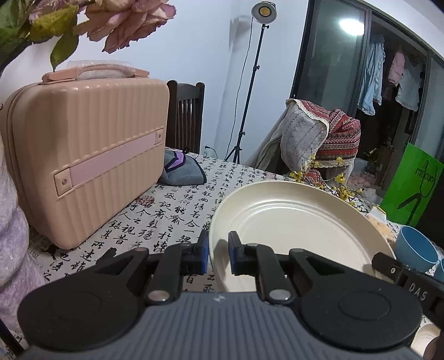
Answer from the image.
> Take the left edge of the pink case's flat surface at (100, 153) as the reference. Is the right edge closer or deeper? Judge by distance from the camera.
Deeper.
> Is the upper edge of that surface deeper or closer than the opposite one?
Closer.
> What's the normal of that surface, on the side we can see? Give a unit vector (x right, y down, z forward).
(0.94, 0.29, -0.17)
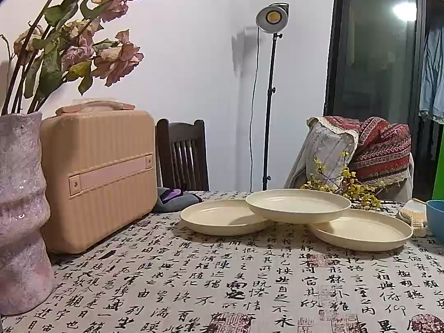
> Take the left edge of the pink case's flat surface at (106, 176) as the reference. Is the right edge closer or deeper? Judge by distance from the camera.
Deeper.
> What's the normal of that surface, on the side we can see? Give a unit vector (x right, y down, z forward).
(0.93, 0.02, -0.36)
